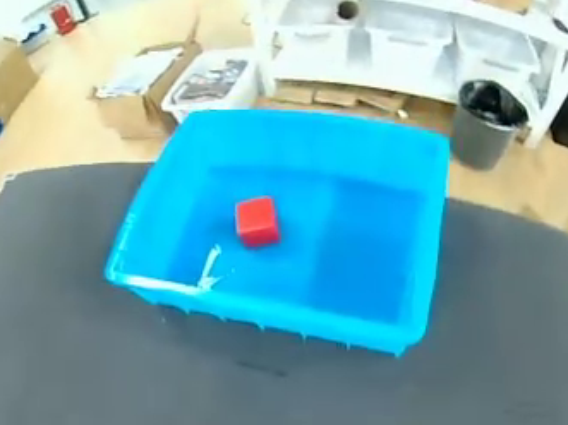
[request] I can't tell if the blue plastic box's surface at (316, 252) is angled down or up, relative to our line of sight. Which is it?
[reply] up
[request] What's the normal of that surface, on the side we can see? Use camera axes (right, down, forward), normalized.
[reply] x=-0.18, y=-0.54, z=-0.83
